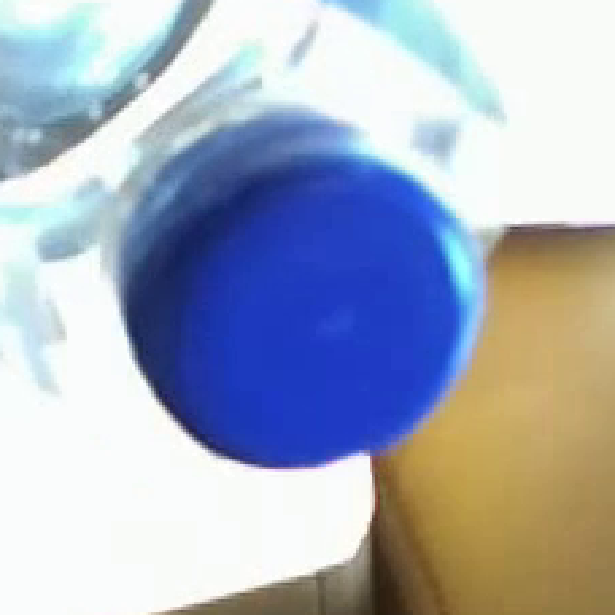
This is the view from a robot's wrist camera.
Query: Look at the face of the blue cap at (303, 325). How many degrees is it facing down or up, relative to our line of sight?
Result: 15 degrees down
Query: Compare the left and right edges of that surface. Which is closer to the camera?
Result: Left
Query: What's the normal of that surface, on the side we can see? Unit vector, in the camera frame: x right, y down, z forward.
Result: [0.25, 0.24, -0.94]
